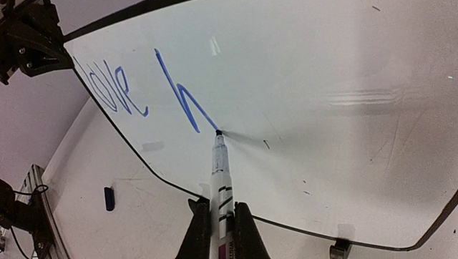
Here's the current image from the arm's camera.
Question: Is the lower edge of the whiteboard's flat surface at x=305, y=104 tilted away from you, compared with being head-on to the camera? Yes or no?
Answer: Yes.

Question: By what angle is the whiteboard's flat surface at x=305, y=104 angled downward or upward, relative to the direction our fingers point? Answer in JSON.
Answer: {"direction": "down", "degrees": 20}

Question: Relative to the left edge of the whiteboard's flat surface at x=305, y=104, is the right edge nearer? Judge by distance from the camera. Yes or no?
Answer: Yes.

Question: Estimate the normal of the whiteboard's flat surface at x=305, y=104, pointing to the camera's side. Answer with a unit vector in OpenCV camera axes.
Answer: (-0.47, 0.73, -0.50)

